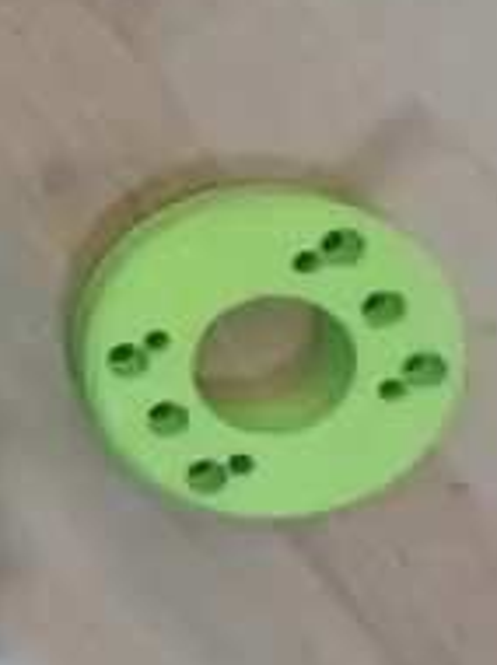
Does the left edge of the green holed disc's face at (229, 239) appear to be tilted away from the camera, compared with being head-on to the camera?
No.
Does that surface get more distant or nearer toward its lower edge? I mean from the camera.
More distant.
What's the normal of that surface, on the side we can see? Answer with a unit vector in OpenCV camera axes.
(0.31, 0.29, -0.91)
